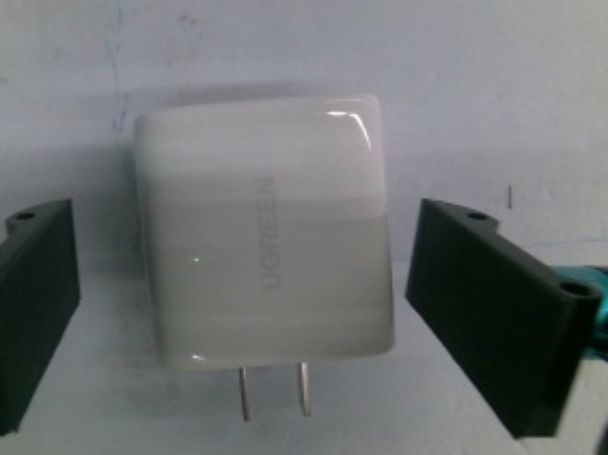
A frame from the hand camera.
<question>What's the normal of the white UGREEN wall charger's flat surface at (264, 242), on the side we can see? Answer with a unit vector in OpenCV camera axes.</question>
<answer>(0.19, 0.06, -0.98)</answer>
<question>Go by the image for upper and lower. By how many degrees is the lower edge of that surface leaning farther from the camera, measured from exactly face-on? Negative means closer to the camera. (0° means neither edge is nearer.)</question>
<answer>5</answer>
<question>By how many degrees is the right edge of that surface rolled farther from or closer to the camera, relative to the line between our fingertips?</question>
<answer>closer by 1 degree</answer>
